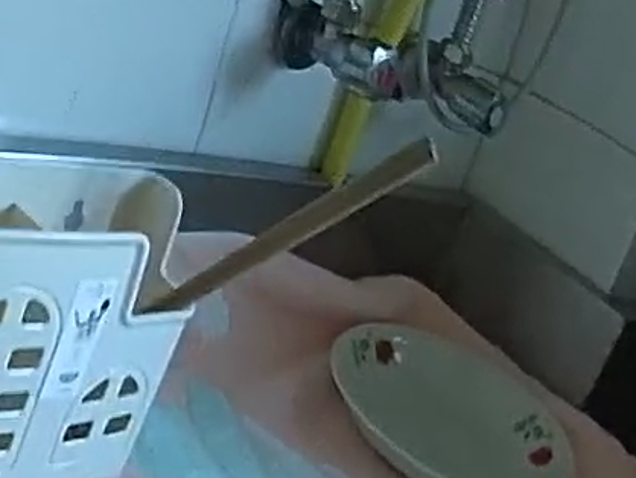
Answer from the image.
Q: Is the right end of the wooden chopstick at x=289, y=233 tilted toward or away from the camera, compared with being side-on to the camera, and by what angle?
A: 8° toward
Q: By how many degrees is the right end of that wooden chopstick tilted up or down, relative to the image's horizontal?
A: 30° up
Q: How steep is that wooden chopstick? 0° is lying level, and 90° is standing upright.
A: 53°
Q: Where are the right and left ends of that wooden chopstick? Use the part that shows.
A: x=434, y=148 and x=140, y=318
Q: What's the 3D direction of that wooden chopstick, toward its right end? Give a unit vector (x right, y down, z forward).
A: x=0.87, y=-0.48, z=-0.11
